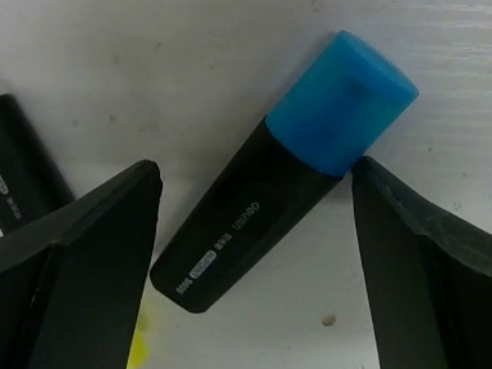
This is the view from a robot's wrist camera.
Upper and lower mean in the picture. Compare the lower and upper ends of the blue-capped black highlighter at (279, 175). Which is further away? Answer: the lower end
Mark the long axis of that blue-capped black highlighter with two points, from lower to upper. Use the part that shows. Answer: (171, 303) and (381, 54)
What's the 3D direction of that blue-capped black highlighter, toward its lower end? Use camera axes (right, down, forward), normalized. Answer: (-0.52, 0.64, 0.57)
